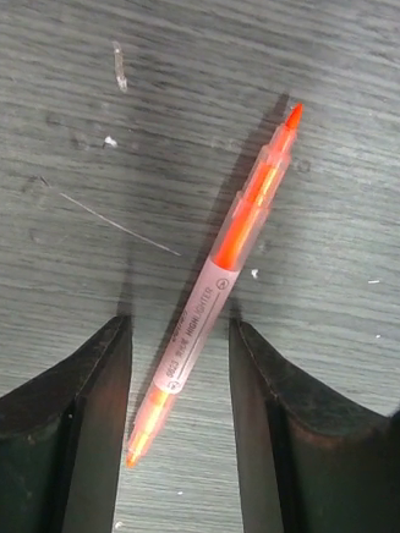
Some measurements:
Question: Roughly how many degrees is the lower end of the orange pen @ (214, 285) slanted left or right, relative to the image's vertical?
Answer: left by 25°

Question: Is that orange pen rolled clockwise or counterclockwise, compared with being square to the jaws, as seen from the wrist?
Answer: clockwise

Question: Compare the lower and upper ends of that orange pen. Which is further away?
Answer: lower

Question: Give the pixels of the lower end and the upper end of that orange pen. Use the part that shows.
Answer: (128, 466) and (299, 104)

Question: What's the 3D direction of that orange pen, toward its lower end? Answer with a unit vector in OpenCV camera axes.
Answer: (-0.37, 0.83, 0.42)

